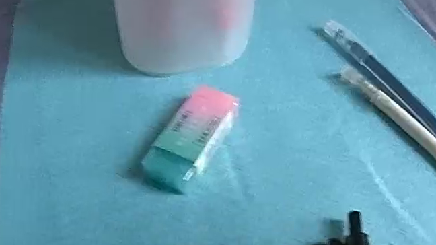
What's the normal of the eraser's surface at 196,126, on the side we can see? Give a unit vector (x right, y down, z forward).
[0.04, -0.66, -0.75]
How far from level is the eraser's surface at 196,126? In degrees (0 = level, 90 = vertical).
1°
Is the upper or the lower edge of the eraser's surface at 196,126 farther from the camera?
upper
